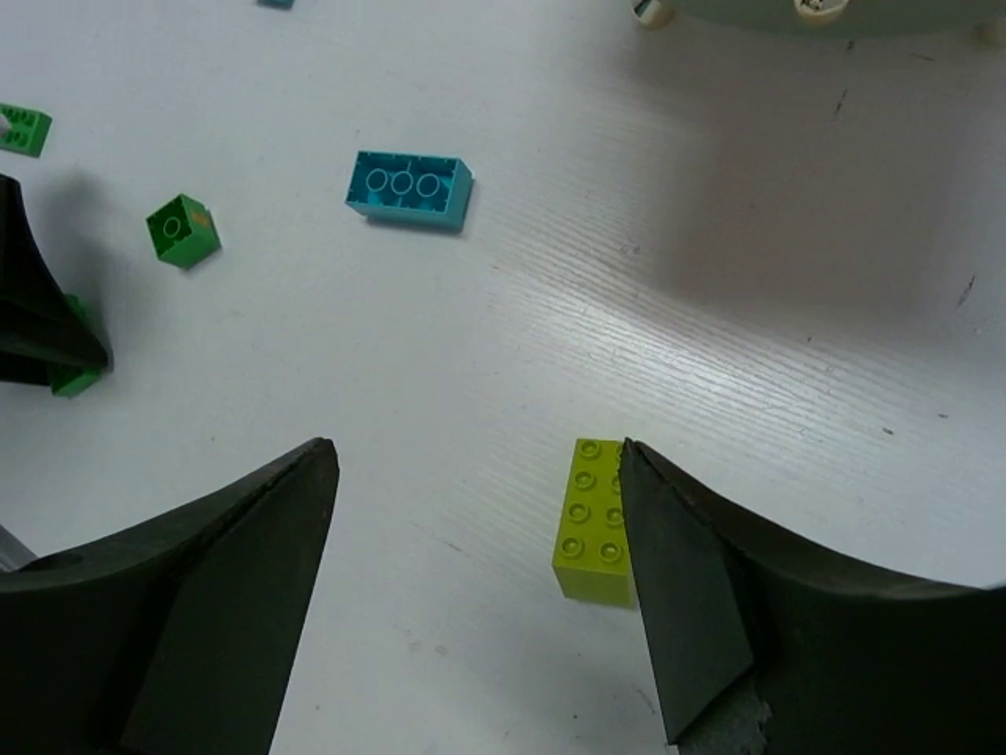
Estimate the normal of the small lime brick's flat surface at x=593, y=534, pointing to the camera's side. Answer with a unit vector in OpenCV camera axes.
(-0.24, -0.61, -0.76)
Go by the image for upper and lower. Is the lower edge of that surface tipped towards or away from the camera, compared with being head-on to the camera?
towards
